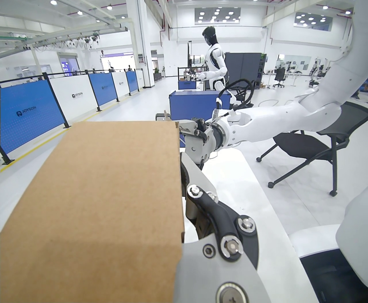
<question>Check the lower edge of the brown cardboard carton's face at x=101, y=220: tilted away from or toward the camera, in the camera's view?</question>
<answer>Toward.</answer>
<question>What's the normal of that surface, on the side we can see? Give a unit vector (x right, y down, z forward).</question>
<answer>(0.07, -0.68, -0.73)</answer>
